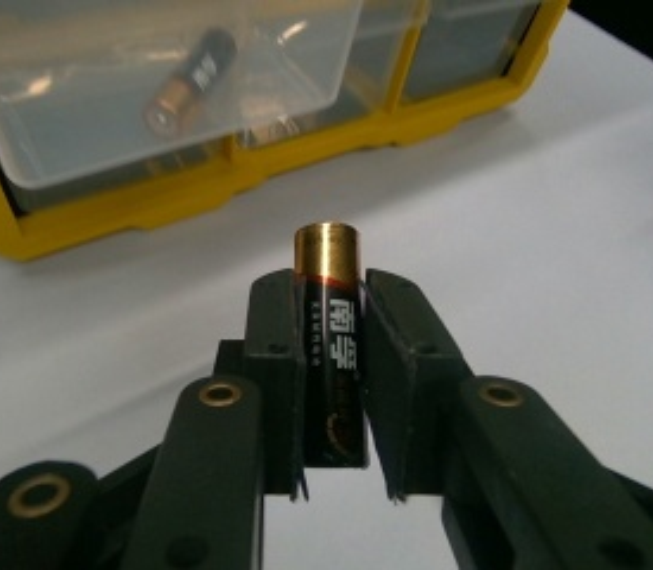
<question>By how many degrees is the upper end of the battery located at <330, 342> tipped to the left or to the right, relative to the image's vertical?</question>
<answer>3 degrees to the left</answer>
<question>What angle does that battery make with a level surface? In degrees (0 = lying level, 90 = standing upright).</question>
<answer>21 degrees</answer>
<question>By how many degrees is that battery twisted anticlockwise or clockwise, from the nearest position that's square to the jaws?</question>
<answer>2 degrees anticlockwise</answer>
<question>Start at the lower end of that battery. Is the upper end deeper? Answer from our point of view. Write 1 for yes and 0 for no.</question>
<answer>1</answer>
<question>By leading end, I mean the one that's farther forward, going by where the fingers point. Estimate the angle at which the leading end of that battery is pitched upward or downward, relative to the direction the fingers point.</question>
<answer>58 degrees upward</answer>
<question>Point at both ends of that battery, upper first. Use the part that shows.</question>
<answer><324, 223> and <336, 466></answer>
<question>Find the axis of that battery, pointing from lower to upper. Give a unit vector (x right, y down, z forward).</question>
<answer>[-0.05, -0.97, 0.24]</answer>
